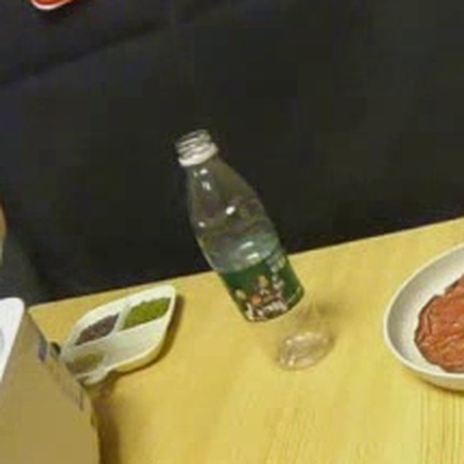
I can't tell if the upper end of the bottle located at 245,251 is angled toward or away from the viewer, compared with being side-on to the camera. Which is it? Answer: Toward the viewer.
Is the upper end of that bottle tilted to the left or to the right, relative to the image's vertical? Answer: To the left.
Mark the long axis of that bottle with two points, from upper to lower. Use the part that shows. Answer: 190,134 and 312,364
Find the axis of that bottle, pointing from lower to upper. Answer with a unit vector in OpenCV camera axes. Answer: (-0.42, -0.88, -0.23)
